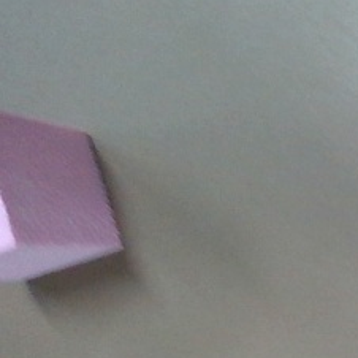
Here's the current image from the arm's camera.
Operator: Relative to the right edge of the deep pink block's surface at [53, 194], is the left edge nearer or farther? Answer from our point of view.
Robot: nearer
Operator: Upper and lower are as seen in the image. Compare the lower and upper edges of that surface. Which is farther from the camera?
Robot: the upper edge
